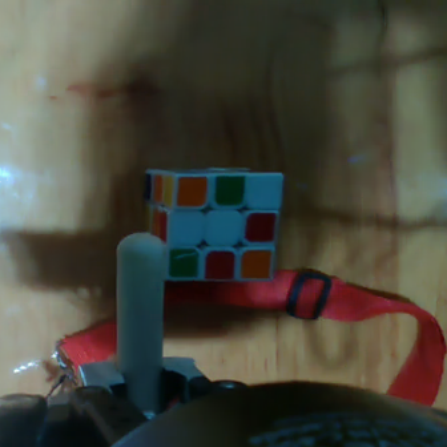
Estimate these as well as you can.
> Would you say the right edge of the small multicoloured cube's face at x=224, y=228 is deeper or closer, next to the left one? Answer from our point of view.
deeper
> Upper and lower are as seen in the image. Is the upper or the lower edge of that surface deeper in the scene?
lower
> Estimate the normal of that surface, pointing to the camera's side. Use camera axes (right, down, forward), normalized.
[0.33, 0.15, -0.93]
